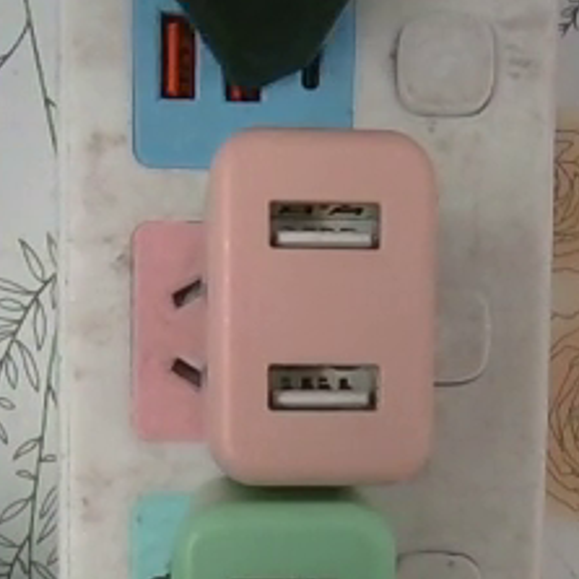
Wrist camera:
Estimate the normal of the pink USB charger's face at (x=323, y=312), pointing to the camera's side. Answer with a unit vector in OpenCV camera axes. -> x=0.07, y=-0.12, z=-0.99
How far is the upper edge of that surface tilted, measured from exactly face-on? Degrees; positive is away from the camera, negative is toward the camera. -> 6
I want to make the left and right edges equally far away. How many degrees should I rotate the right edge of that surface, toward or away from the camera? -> Turn it toward the camera by 6 degrees.
